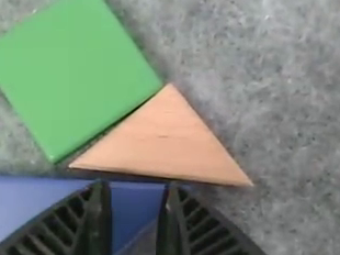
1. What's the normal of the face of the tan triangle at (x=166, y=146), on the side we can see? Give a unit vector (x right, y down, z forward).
[0.08, -0.05, -1.00]
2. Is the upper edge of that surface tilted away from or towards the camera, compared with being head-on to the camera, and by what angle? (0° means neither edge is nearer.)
1 degree away from the camera
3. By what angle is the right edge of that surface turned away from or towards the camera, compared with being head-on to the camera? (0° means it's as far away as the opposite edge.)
4 degrees away from the camera
